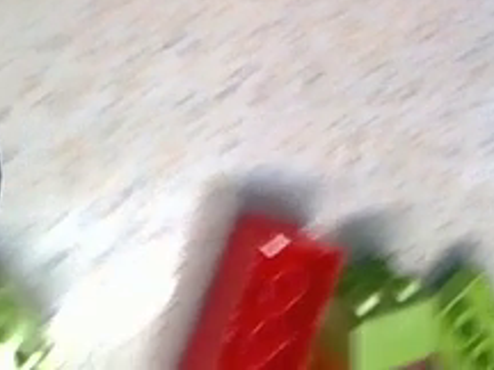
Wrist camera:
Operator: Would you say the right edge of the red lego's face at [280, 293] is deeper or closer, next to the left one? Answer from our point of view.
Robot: deeper
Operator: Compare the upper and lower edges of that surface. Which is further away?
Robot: lower
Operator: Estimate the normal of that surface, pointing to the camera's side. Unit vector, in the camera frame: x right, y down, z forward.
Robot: x=0.31, y=0.29, z=-0.91
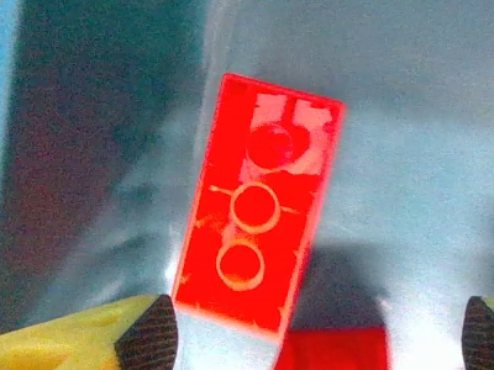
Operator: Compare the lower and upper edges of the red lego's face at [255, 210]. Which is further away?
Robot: lower
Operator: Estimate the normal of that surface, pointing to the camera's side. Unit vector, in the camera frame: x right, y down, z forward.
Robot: x=-0.25, y=0.14, z=-0.96
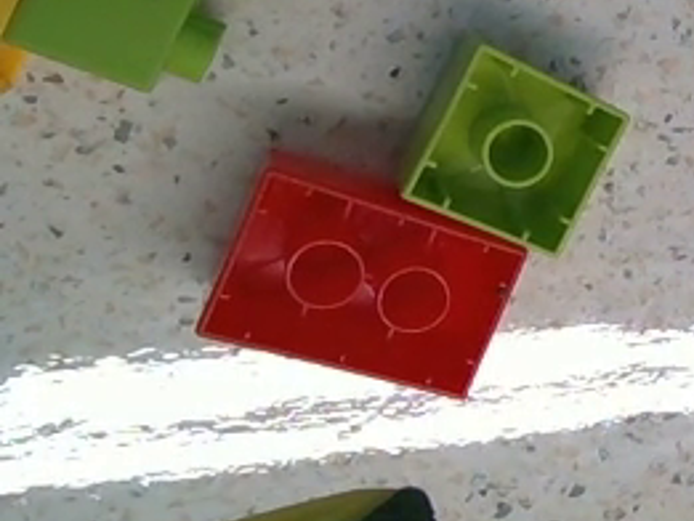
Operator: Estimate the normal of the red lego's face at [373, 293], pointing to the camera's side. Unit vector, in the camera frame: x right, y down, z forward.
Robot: x=-0.01, y=0.24, z=-0.97
